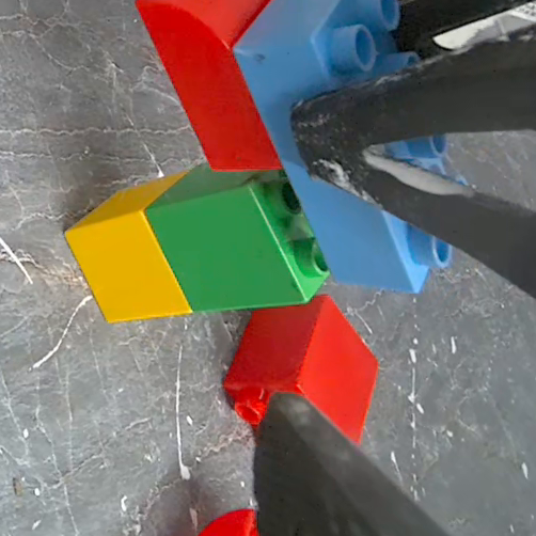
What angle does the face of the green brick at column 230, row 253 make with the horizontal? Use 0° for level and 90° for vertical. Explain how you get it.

Normal (right, down, forward): x=-0.48, y=0.51, z=-0.71
Up: x=0.78, y=-0.18, z=-0.60
Result: 88 deg

